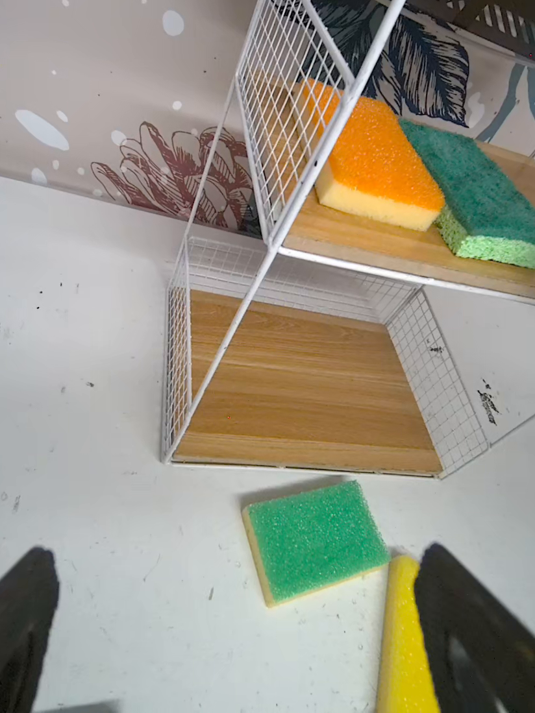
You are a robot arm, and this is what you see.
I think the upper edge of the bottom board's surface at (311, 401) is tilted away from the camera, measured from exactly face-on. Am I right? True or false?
True.
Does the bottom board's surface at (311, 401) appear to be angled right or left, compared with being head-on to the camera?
Right.
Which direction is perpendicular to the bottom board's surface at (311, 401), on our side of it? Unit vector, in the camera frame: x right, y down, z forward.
x=0.38, y=-0.58, z=-0.72
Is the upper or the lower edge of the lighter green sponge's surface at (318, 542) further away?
The upper edge.
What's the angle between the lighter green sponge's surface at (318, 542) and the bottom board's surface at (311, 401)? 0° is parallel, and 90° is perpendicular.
1 degree.
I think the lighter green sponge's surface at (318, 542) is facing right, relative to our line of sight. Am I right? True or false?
True.
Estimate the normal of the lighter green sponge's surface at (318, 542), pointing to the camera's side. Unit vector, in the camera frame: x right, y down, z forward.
x=0.38, y=-0.56, z=-0.73
